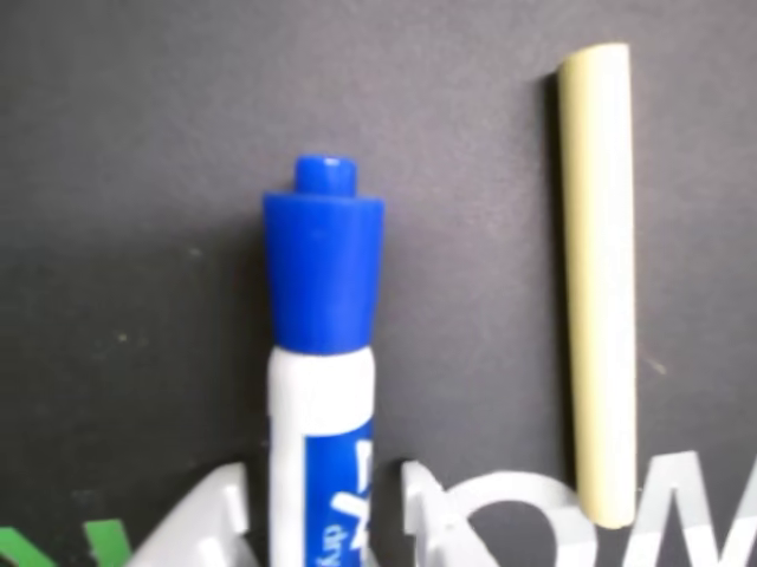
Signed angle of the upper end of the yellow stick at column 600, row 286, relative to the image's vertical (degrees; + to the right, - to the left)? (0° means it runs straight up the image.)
-2
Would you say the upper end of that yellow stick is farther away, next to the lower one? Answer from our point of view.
Nope.
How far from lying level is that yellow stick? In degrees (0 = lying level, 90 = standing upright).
0°.
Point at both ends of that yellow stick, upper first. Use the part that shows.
column 592, row 46 and column 605, row 527
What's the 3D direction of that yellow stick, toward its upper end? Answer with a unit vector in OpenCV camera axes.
(-0.15, -0.96, -0.22)
